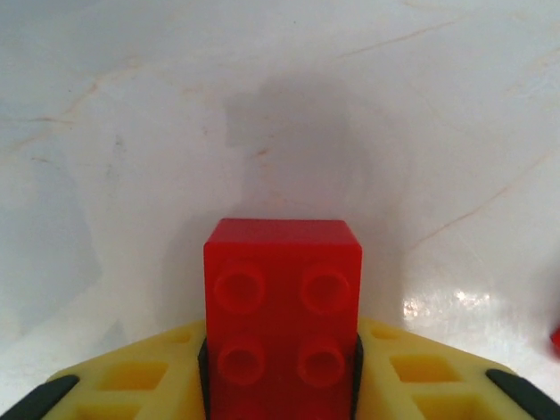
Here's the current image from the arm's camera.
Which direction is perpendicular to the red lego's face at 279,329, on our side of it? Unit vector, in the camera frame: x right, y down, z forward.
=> x=0.03, y=0.20, z=-0.98
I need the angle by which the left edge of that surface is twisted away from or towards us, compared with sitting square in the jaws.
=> 2° towards.
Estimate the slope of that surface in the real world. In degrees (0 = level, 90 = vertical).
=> 2°.
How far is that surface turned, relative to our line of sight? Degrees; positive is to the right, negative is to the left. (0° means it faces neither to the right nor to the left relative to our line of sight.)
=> 2
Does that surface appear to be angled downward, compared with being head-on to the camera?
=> Yes.
